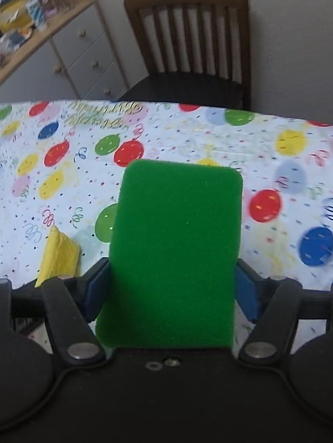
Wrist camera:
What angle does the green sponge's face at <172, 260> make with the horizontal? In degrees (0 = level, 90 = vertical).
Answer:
19 degrees
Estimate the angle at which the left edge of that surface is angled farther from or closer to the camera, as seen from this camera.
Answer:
Farther by 1 degree
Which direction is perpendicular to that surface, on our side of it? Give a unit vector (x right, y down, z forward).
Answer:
[-0.04, -0.24, -0.97]
